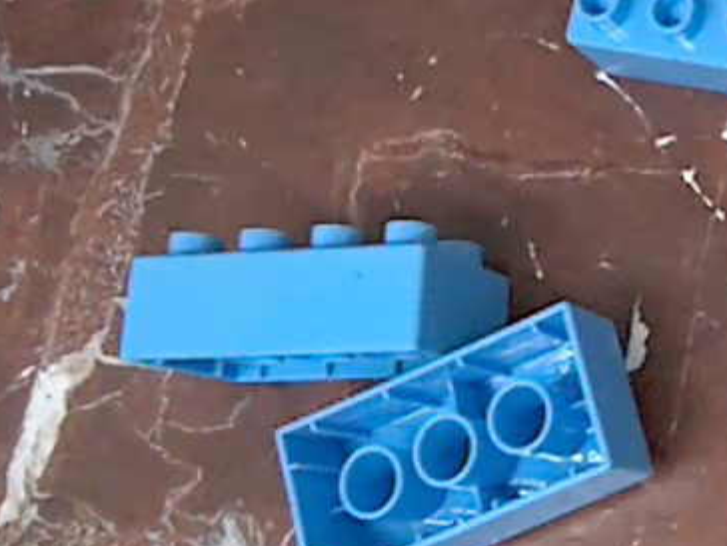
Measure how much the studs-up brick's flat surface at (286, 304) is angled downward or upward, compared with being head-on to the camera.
11 deg up
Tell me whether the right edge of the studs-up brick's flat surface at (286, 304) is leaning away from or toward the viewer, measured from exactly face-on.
toward
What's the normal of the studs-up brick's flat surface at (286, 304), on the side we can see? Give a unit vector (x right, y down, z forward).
(-0.58, -0.17, -0.79)
